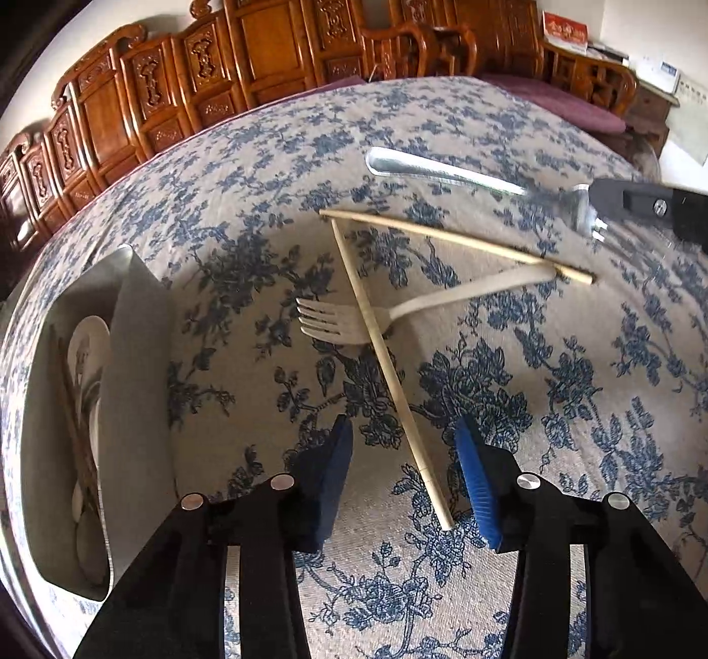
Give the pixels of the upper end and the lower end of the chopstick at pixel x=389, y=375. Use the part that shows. x=334, y=218 and x=450, y=529
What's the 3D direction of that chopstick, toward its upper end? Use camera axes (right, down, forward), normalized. (-0.26, -0.80, 0.55)
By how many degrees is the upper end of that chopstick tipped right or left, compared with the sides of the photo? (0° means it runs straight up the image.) 20 degrees left
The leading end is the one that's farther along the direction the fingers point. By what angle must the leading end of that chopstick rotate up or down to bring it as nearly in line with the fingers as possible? turn it 45 degrees down
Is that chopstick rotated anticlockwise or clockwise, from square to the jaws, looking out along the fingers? anticlockwise
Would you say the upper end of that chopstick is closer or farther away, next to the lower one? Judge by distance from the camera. farther away
